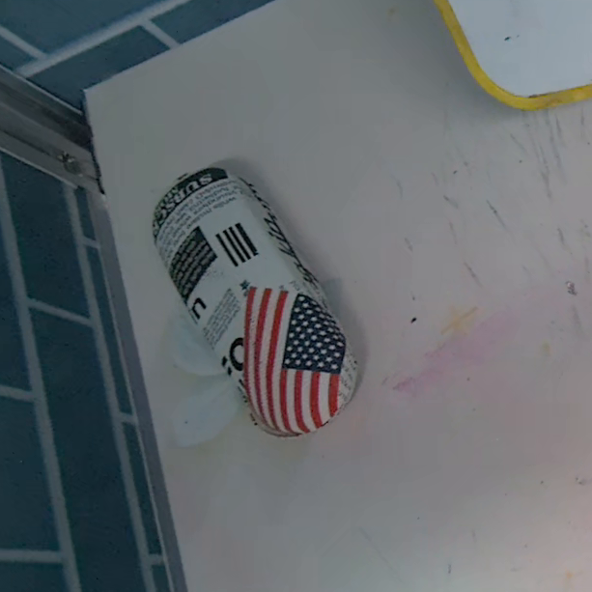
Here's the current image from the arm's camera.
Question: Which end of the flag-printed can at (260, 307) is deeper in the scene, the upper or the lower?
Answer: upper

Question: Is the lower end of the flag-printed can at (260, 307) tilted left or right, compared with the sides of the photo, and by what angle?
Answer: right by 27°

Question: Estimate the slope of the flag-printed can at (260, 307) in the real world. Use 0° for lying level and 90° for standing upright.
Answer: 1°

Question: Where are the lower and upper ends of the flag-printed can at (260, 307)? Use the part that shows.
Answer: (320, 427) and (190, 171)

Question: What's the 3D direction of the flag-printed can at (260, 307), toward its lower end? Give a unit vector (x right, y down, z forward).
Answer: [0.31, 0.74, -0.60]

